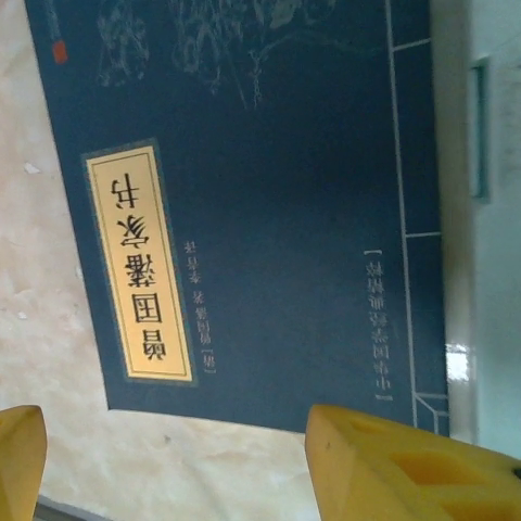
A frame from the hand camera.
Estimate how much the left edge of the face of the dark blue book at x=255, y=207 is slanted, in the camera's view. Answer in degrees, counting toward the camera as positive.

-19

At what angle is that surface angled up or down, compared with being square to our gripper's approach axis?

Up by 9 degrees.

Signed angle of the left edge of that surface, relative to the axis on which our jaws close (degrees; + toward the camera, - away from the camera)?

-30

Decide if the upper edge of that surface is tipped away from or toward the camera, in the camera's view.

Toward.

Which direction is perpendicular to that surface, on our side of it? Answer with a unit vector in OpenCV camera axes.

[-0.31, 0.24, -0.92]

